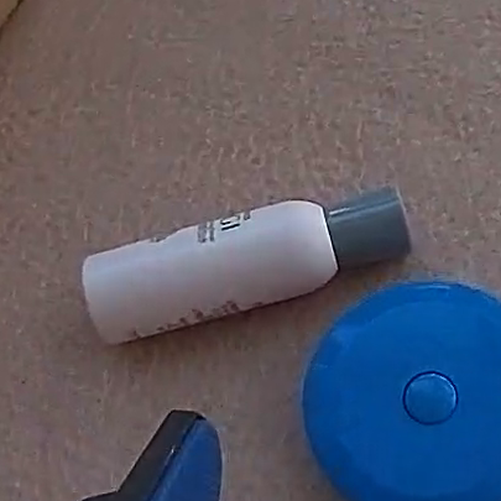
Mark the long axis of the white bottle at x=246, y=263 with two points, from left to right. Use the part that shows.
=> x=88, y=309 and x=405, y=216
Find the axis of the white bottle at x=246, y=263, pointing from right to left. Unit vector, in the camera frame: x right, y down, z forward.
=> [-0.96, 0.28, 0.07]
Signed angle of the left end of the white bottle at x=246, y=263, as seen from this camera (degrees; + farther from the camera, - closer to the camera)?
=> 5
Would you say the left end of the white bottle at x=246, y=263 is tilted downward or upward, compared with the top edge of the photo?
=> Down.
